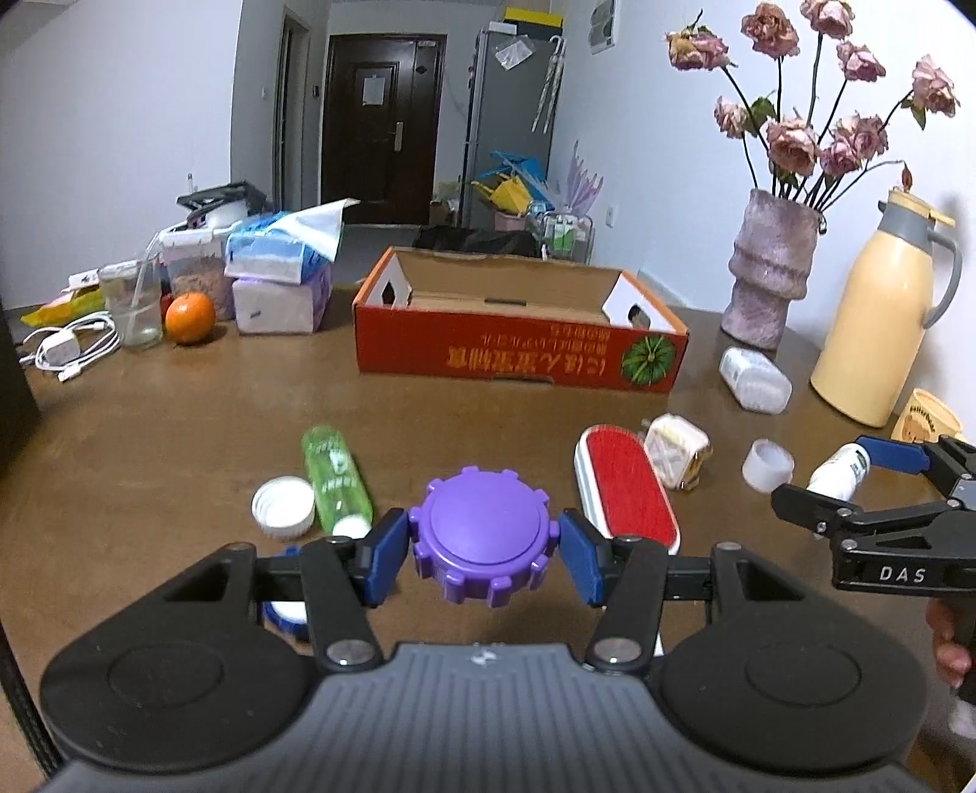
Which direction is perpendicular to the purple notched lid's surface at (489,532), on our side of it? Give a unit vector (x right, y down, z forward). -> x=0.05, y=-0.74, z=-0.67
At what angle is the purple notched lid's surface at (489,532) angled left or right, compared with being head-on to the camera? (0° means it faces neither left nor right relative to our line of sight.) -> 3° right
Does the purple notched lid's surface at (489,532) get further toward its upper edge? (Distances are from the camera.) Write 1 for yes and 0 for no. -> 1
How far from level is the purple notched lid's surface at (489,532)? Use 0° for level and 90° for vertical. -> 11°
